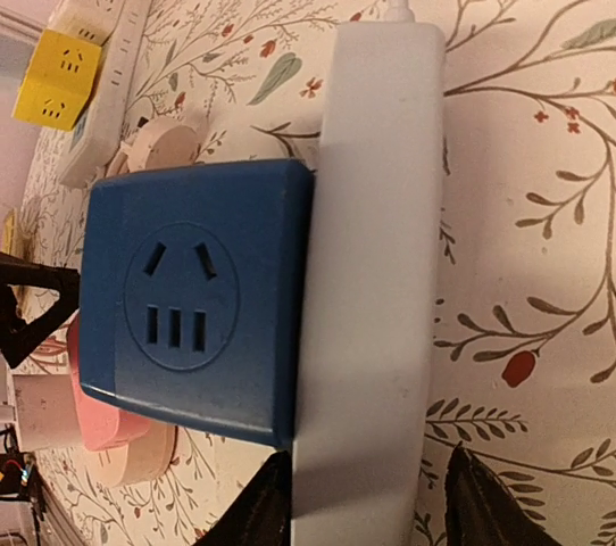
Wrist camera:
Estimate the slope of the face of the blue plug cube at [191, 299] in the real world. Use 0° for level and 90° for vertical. 22 deg
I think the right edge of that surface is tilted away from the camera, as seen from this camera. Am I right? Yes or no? No
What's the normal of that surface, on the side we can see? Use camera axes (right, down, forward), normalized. [-0.28, -0.08, -0.96]
